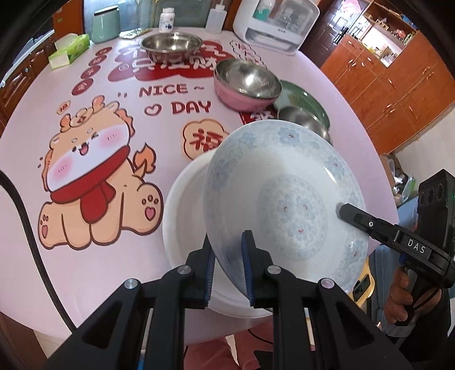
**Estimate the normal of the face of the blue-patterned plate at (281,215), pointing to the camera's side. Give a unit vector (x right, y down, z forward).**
x=0.26, y=-0.31, z=-0.92

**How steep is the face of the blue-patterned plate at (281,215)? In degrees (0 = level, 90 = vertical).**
5 degrees

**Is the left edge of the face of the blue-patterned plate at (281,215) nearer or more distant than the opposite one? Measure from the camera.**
nearer

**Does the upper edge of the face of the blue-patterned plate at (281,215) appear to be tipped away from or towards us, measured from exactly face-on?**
away

